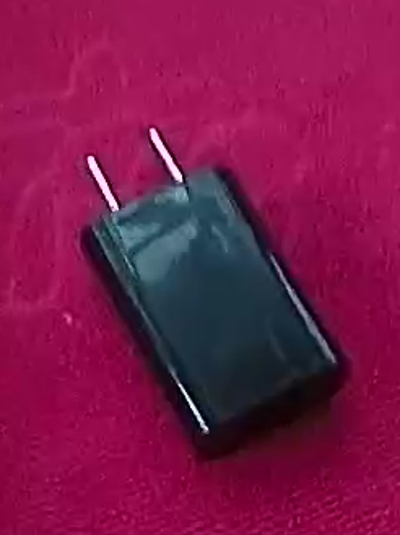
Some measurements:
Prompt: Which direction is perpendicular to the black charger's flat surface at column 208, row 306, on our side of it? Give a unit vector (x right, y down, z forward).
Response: x=-0.06, y=-0.39, z=-0.92

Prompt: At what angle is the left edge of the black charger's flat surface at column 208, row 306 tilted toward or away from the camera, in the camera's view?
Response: away by 3°

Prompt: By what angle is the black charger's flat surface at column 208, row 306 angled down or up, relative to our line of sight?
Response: up by 21°

